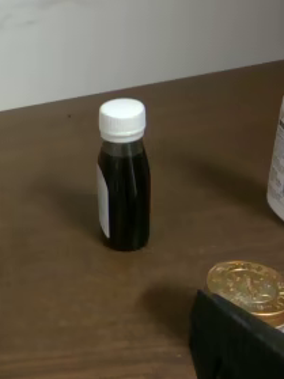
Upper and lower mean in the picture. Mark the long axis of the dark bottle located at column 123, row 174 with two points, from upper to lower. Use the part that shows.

column 120, row 98 and column 126, row 250

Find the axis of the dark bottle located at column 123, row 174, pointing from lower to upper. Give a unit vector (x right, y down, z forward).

x=0.00, y=-0.87, z=-0.50

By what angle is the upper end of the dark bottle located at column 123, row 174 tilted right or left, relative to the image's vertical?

Left by 2 degrees.

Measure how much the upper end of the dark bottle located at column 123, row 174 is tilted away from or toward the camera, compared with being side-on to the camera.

Toward the camera by 29 degrees.

